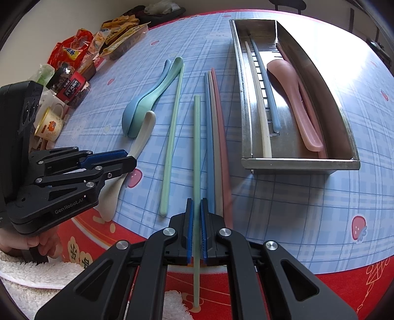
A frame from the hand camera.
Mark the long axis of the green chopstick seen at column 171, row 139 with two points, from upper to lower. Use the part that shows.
column 184, row 63 and column 163, row 216

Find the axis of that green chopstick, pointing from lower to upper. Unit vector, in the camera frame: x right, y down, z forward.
[0.04, -0.93, 0.36]

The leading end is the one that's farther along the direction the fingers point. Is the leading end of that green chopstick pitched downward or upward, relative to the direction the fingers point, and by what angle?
Upward by 56 degrees

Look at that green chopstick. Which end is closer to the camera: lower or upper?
The lower end

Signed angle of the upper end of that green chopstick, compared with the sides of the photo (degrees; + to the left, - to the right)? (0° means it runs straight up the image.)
-8

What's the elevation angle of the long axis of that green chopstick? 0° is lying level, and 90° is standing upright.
0 degrees

